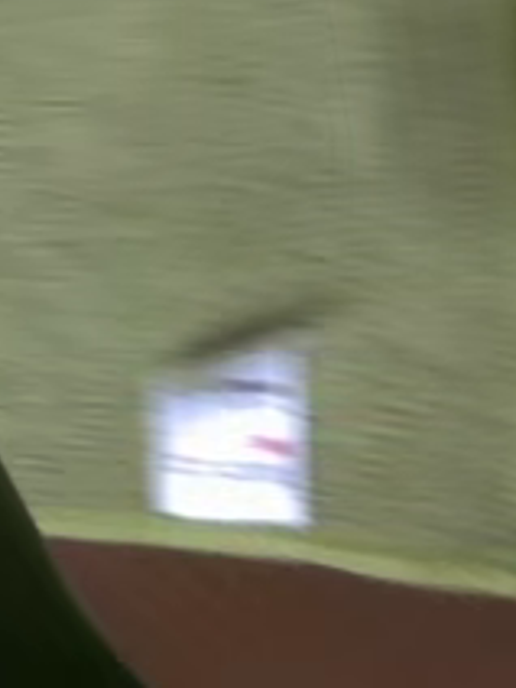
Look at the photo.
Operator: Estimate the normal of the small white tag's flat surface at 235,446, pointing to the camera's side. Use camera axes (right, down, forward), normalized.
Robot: [-0.04, 0.45, -0.89]
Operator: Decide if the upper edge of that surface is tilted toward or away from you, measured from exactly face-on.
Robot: Toward
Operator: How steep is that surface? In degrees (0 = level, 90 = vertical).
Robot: 0 degrees
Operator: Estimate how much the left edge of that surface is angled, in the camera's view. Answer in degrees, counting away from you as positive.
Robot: 4
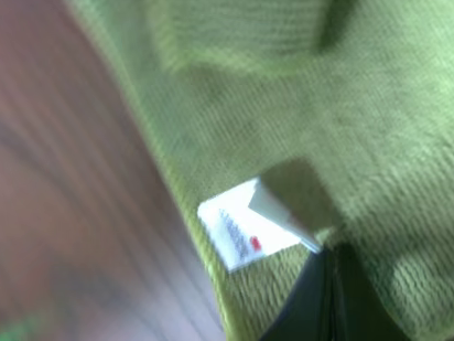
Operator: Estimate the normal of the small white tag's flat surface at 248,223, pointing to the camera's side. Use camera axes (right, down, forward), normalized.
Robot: [-0.56, 0.16, -0.81]
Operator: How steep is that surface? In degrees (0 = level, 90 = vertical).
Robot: 4 degrees
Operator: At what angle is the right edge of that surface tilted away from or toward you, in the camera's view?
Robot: Toward by 32 degrees
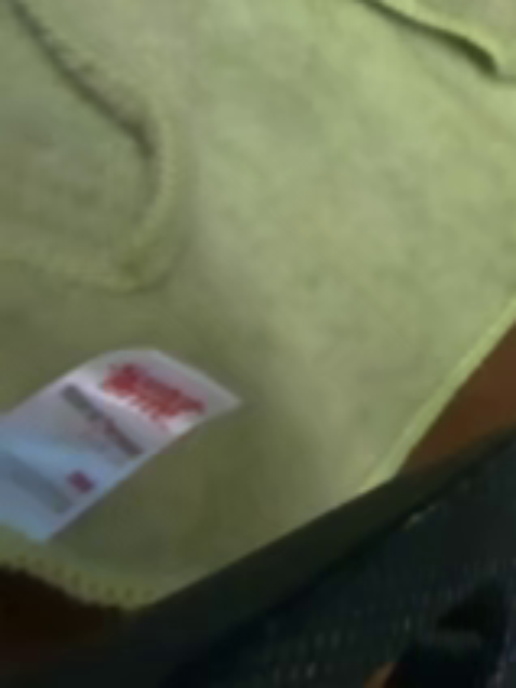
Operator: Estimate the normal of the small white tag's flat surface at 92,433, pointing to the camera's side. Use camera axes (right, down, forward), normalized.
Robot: [0.44, -0.34, -0.83]
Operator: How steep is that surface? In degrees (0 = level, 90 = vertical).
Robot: 3 degrees
